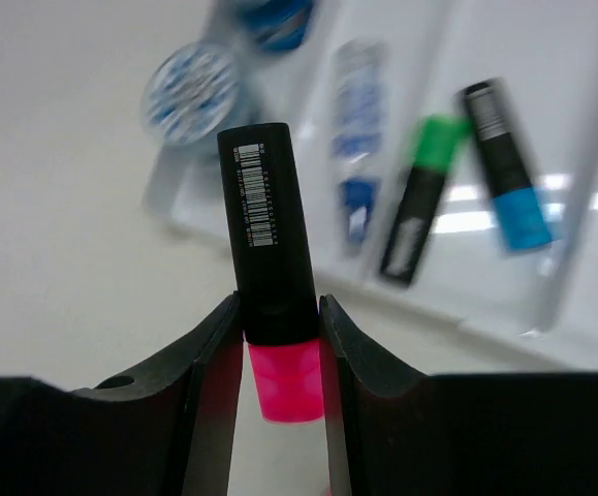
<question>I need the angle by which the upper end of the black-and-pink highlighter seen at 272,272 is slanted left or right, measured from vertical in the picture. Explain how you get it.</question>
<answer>Ends: upper 254,125; lower 291,423
Result: 7° left</answer>
